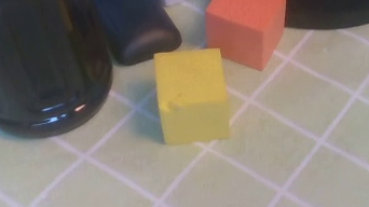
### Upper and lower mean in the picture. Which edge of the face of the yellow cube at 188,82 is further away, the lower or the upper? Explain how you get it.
Normal (right, down, forward): (-0.08, -0.56, -0.82)
Result: The upper edge

